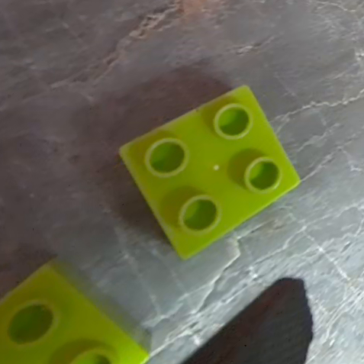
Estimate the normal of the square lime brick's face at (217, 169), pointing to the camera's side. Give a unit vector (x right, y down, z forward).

[0.01, 0.01, -1.00]

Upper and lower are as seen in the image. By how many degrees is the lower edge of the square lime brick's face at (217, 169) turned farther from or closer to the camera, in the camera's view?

0°

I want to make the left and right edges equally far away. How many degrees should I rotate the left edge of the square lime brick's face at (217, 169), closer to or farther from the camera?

turn it 3° farther from the camera

